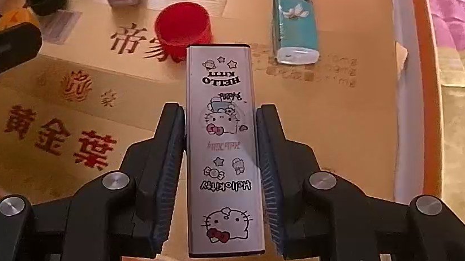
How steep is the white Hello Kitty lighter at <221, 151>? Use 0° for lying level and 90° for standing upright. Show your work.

Ends: lower <225, 256>; upper <217, 44>
Axis, upper to lower (right, down, forward): (0.05, 0.97, -0.25)
Up: (-0.08, -0.38, -0.92)
Result: 8°

